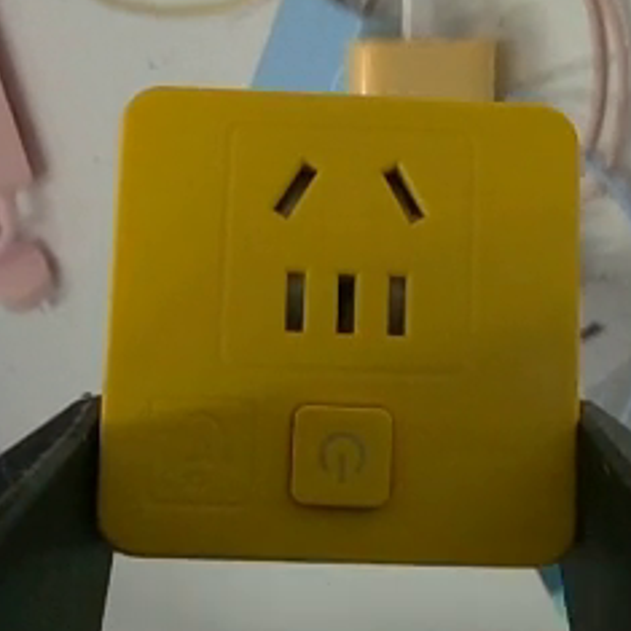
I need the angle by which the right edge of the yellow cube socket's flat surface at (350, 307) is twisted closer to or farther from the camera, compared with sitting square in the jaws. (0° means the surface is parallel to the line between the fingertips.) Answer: 4° farther
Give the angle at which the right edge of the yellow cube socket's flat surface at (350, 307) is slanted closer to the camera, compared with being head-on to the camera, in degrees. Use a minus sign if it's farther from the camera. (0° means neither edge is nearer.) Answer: -4
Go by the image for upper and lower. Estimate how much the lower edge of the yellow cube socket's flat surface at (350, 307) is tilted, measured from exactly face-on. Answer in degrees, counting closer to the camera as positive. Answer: 1
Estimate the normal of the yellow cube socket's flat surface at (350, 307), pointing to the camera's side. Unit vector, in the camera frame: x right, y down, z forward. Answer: (0.04, -0.01, -1.00)
